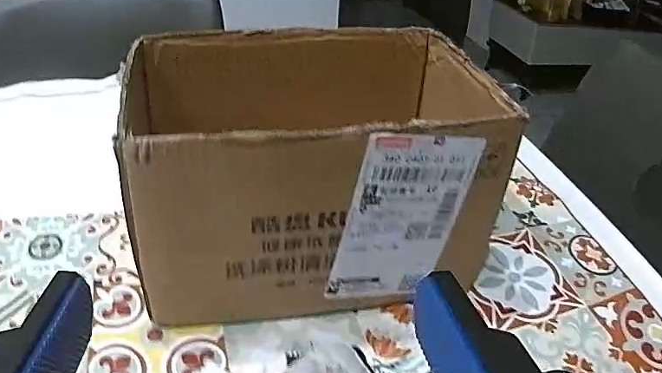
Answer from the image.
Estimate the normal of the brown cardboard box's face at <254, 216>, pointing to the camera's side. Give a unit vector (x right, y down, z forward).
[0.23, 0.60, -0.76]
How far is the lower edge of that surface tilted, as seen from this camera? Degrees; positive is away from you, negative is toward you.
41
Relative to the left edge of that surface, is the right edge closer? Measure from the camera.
no
